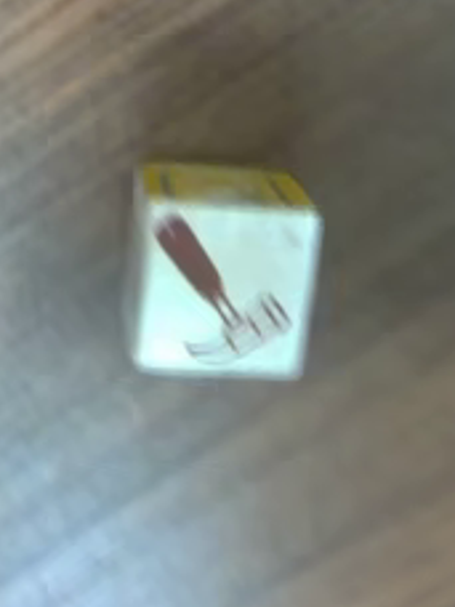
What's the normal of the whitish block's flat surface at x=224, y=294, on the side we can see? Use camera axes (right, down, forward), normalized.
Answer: (0.10, 0.37, -0.93)
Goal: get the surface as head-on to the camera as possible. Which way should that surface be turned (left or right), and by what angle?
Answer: turn it 6° left
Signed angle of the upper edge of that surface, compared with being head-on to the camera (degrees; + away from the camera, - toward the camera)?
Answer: -21
